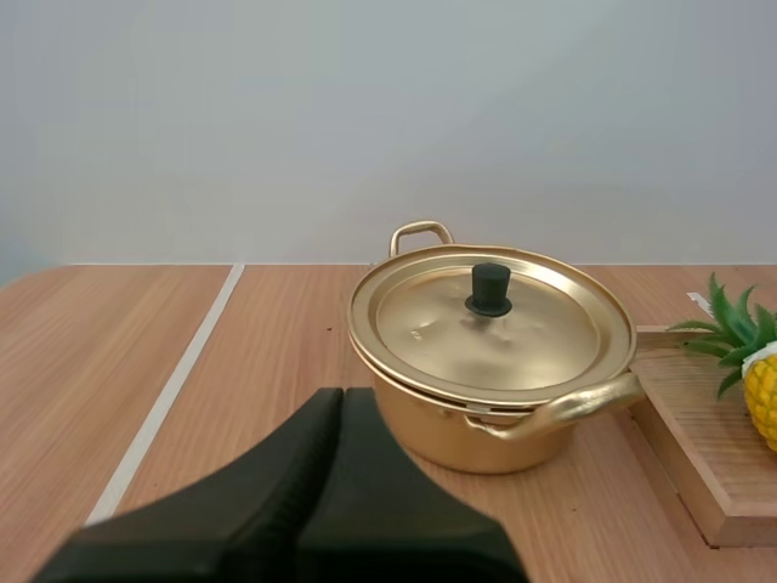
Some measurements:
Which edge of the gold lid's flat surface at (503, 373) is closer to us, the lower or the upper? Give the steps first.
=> Normal (right, down, forward): (0.01, -0.86, -0.52)
Result: the lower edge
